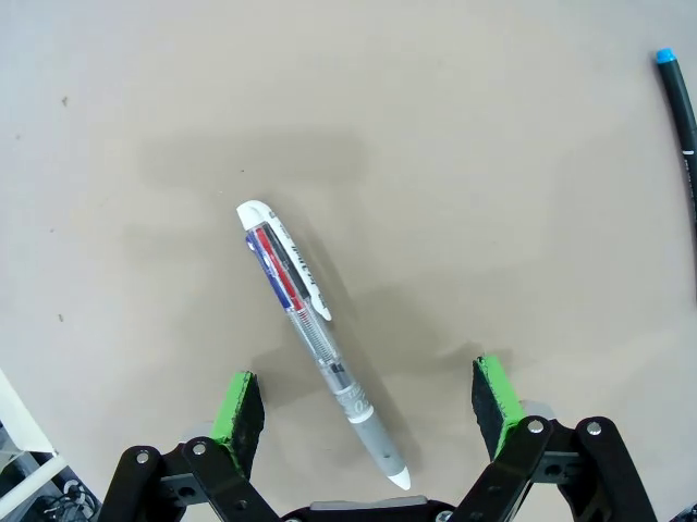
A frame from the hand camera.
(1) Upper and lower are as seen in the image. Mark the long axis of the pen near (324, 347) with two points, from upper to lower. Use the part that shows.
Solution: (249, 200) and (404, 491)
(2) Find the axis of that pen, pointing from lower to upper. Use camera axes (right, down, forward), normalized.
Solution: [-0.41, -0.88, -0.22]
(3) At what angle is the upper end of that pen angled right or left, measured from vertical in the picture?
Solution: Left by 28 deg
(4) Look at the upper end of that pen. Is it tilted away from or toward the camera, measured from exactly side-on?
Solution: Toward
